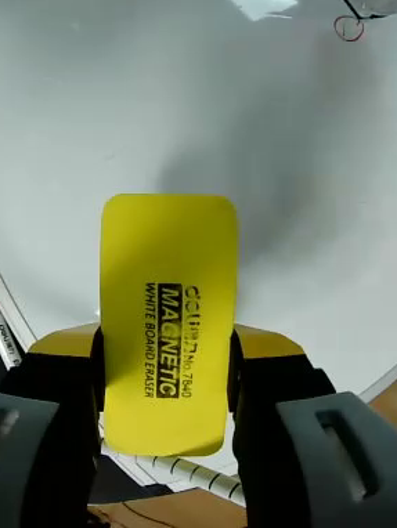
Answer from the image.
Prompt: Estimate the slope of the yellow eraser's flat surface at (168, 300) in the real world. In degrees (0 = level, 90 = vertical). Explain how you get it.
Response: Normal (right, down, forward): [0.09, 0.02, -1.00]
Up: [0.01, 0.16, -0.99]
Result: 9°

